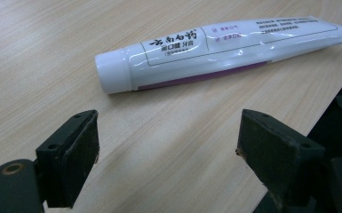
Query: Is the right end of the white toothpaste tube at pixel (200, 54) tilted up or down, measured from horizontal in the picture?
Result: up
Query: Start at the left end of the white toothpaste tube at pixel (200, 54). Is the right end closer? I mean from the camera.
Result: no
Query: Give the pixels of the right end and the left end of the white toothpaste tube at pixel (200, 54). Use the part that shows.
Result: (341, 22) and (99, 77)
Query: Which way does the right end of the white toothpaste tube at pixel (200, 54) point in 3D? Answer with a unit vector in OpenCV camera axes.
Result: [0.93, -0.25, 0.27]
